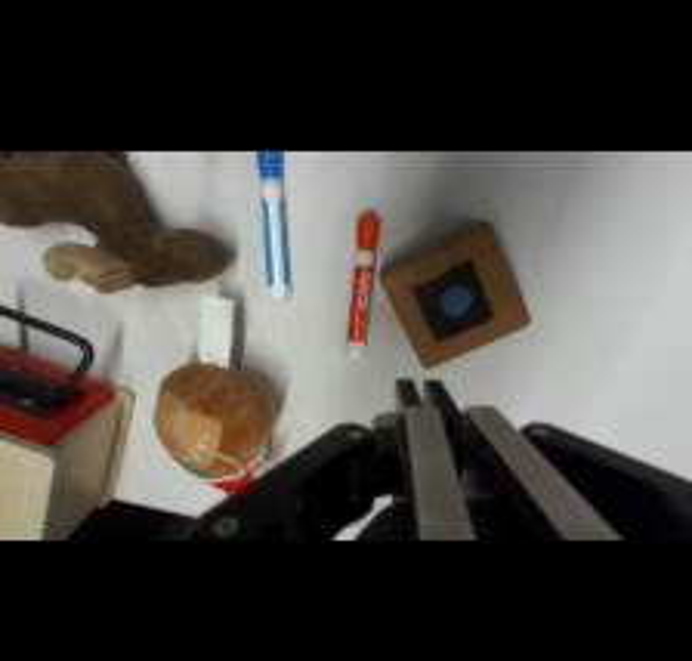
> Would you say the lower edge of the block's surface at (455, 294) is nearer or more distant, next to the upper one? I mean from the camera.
more distant
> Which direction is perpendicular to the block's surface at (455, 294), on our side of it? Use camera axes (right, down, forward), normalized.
(-0.09, 0.29, -0.95)
